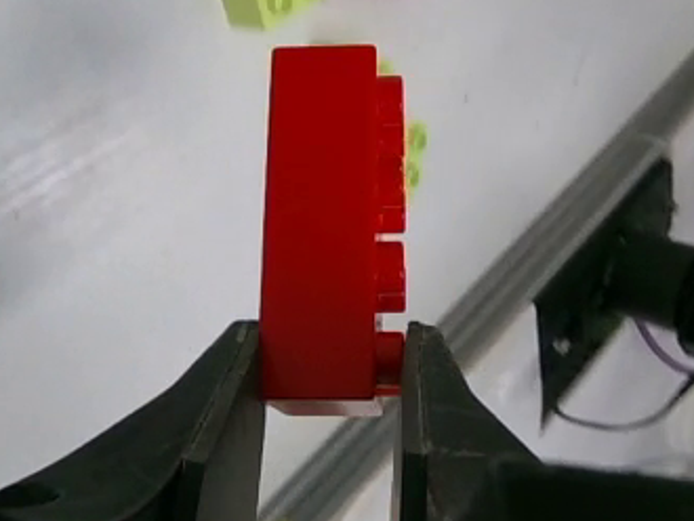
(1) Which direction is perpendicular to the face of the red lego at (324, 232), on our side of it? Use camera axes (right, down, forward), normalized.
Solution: [-0.08, -0.22, -0.97]
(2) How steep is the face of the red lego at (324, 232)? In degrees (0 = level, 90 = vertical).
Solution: 61°
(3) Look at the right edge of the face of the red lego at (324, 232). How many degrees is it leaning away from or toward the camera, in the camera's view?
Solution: 6° toward the camera
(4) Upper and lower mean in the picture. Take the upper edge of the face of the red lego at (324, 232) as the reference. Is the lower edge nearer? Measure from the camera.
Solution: yes
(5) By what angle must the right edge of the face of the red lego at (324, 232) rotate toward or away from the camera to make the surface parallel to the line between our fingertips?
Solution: turn it 4° away from the camera
